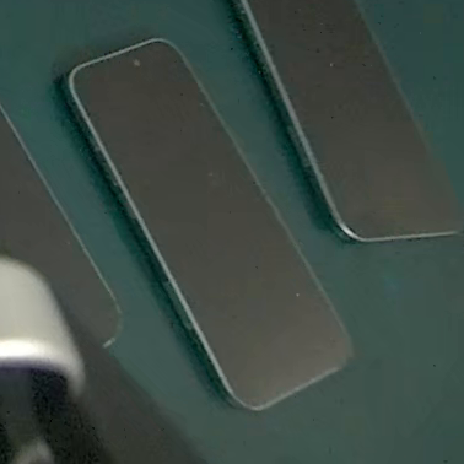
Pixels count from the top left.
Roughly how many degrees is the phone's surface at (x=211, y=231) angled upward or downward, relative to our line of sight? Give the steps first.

Normal (right, down, forward): x=0.62, y=-0.19, z=-0.76
Result: up by 14°

